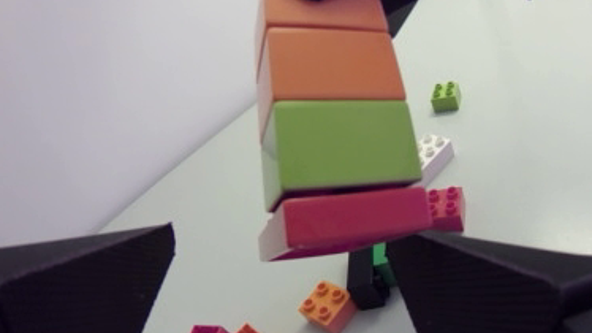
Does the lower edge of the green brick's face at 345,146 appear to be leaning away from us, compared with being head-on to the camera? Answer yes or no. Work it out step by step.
Normal (right, down, forward): (0.14, -0.26, -0.96)
Result: No.

